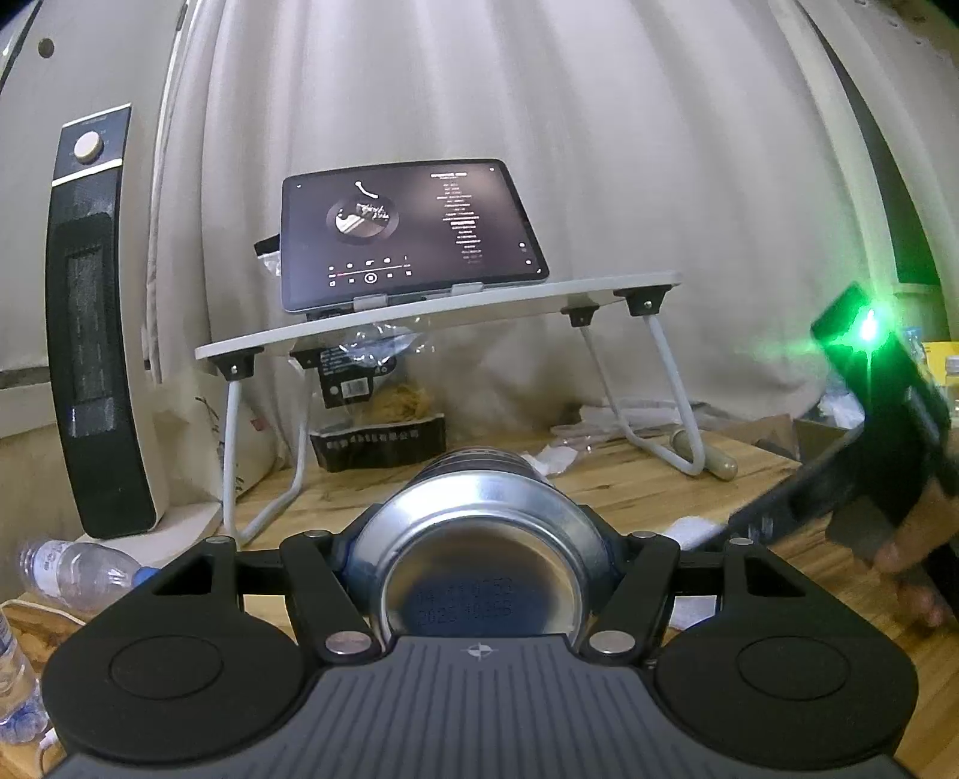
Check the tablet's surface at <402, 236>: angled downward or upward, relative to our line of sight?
up
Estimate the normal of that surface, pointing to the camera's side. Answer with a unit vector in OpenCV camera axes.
(0.18, -0.37, -0.91)
